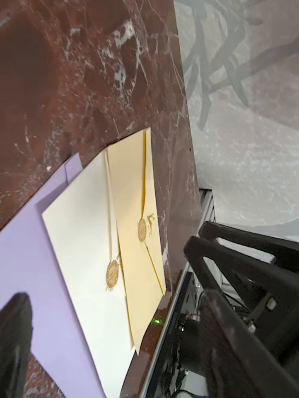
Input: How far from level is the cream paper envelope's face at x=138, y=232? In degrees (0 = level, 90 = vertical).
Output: 1°.
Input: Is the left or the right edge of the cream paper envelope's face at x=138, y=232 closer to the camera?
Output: The left edge.
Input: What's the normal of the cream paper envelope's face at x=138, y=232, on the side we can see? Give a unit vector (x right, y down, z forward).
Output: x=0.92, y=0.05, z=-0.39
